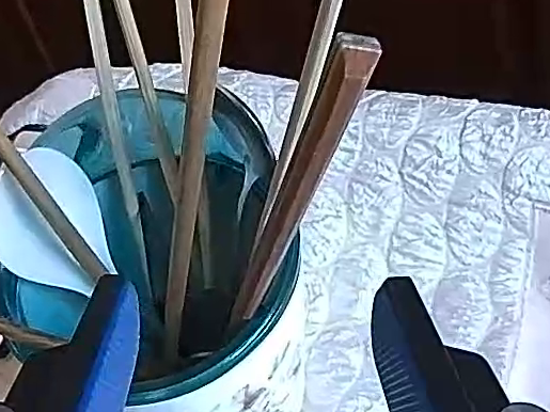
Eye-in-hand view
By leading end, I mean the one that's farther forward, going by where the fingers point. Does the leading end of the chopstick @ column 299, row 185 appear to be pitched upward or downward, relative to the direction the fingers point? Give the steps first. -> Ends: lower column 232, row 335; upper column 363, row 34
Axis, upper to lower (right, down, forward): x=-0.26, y=0.64, z=0.72
Fingers: x=-0.04, y=-0.36, z=0.93
Result: down
